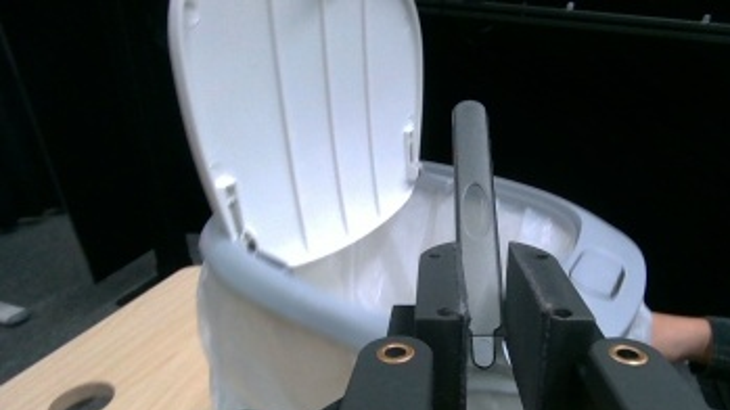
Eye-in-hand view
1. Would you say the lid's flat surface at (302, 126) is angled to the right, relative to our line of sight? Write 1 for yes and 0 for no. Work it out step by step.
Normal (right, down, forward): (0.79, 0.14, -0.59)
Result: 1
